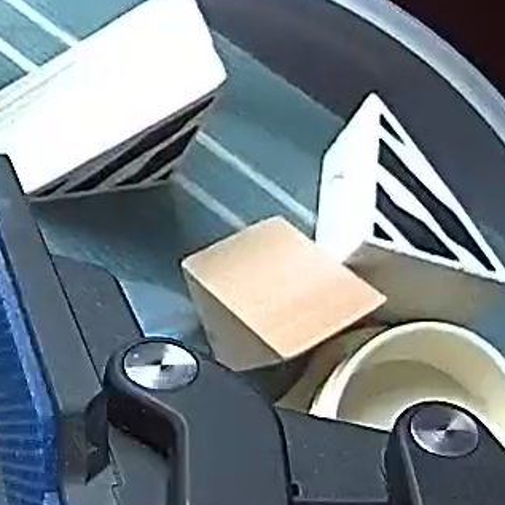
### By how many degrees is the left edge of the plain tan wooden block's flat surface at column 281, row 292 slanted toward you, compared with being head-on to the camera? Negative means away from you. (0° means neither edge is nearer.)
7

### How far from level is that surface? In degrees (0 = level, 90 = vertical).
29 degrees

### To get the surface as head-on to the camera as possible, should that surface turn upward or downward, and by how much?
Turn it 48 degrees downward

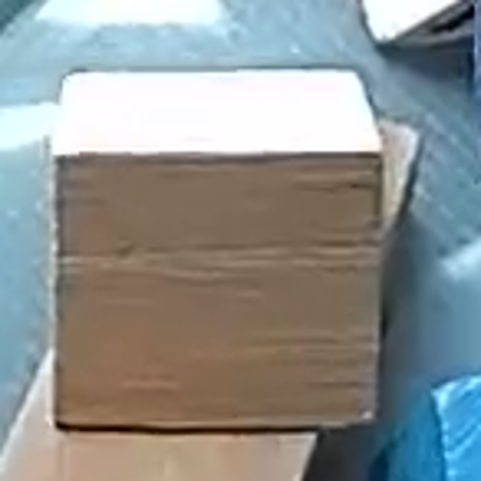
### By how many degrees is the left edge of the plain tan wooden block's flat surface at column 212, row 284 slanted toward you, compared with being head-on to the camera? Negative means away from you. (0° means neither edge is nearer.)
4

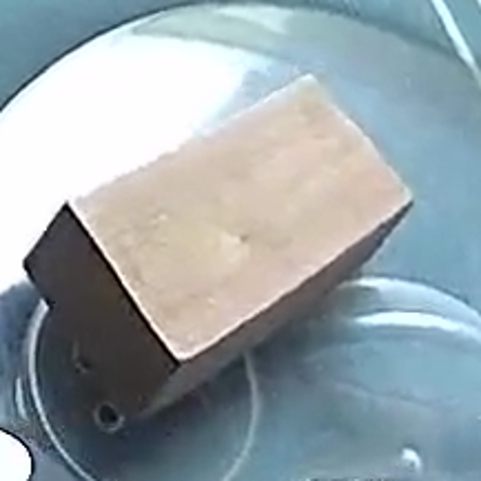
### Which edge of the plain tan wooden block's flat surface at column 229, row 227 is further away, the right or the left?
The right edge

